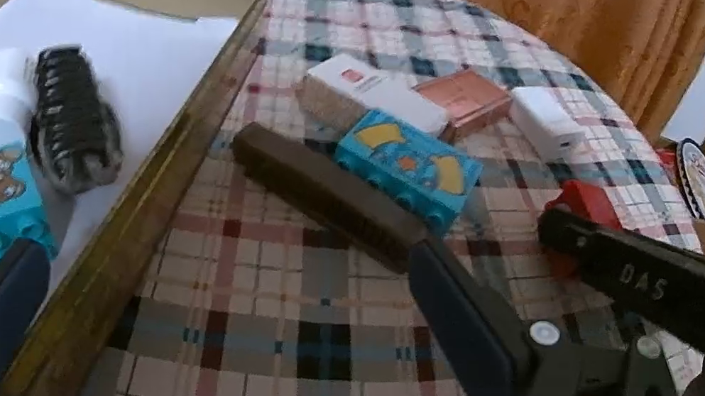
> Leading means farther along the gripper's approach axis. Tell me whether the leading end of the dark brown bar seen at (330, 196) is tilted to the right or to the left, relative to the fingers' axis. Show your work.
Ends: left (236, 135); right (424, 256)
Axis, right to left (right, down, forward): (-0.83, -0.52, 0.22)
Fingers: (-0.28, -0.43, 0.86)
Result: To the left.
